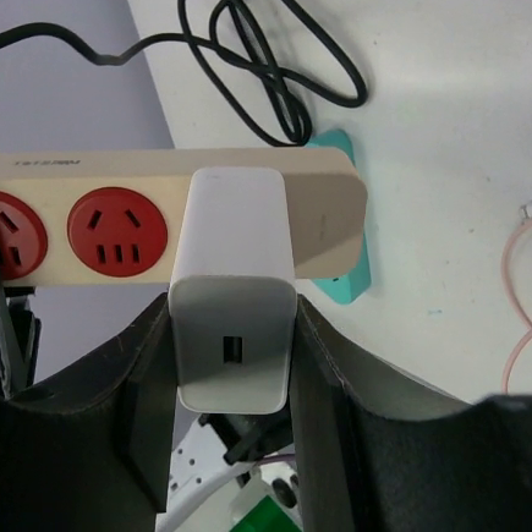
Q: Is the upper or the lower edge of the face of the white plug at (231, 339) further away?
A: Lower
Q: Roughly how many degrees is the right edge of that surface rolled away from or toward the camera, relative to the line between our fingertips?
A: 0°
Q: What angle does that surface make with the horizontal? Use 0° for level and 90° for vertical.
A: 55°
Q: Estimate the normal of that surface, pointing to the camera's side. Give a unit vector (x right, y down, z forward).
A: (0.05, 0.54, -0.84)
